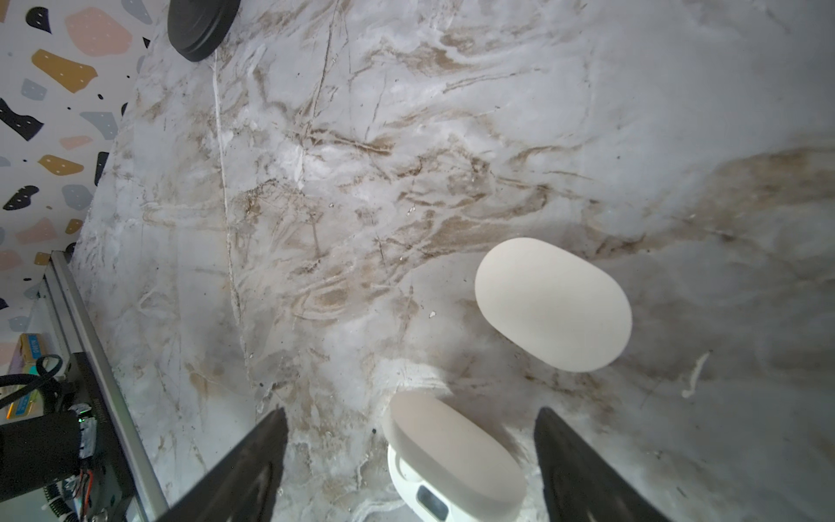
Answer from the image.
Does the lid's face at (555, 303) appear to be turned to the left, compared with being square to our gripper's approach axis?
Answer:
yes
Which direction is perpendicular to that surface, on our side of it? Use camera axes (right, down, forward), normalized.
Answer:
(-0.44, -0.10, -0.90)
